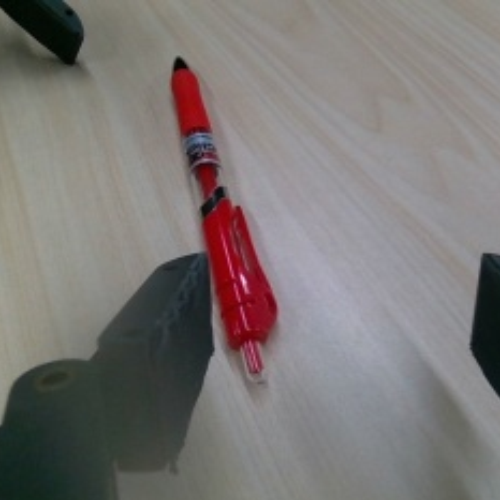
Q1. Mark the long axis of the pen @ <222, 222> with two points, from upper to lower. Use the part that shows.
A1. <175, 59> and <265, 373>

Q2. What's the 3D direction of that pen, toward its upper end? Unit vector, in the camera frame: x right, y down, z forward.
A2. x=-0.25, y=-0.79, z=0.56

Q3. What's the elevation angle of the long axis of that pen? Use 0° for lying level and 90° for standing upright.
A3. 2 deg

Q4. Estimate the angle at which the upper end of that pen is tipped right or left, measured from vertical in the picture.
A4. left by 16 deg

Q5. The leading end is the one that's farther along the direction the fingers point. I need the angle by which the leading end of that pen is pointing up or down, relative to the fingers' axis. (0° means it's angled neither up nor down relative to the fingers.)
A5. up by 40 deg

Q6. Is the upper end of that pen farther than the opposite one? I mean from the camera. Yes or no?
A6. yes

